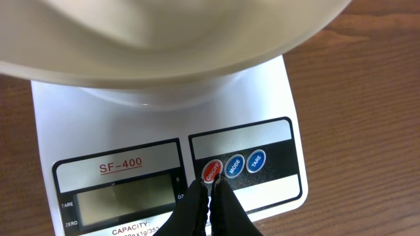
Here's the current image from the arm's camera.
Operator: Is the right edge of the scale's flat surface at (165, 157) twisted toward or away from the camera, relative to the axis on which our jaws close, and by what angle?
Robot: 12° away
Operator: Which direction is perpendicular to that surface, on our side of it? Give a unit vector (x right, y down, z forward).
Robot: (0.19, -0.04, -0.98)
